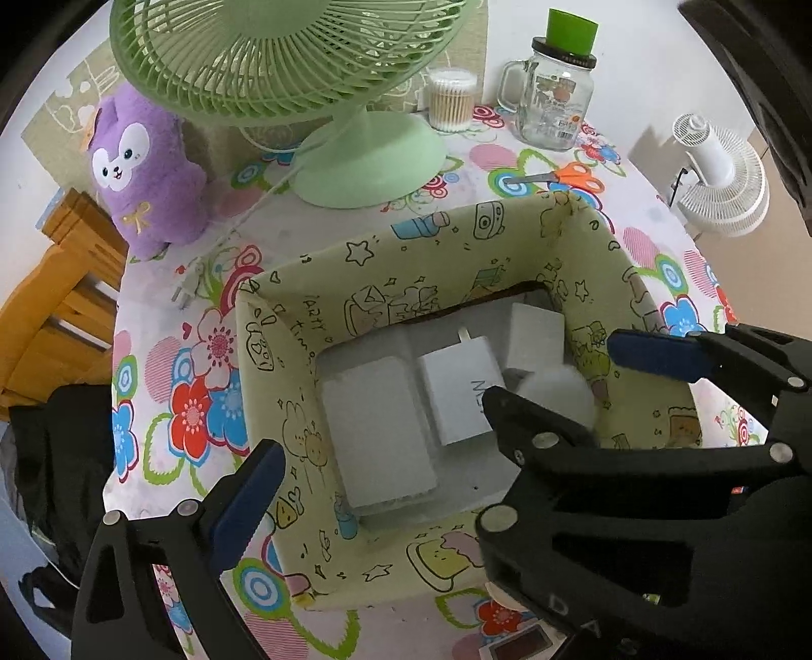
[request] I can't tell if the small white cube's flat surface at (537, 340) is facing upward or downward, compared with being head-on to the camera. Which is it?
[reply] upward
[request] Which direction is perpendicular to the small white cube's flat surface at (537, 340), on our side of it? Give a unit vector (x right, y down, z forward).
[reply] (-0.02, -0.38, -0.93)
